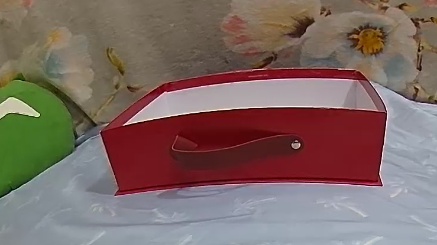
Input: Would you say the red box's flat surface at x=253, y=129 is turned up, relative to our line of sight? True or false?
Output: false
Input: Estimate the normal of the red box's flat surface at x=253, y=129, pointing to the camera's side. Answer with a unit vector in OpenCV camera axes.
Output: (-0.19, 0.33, -0.92)
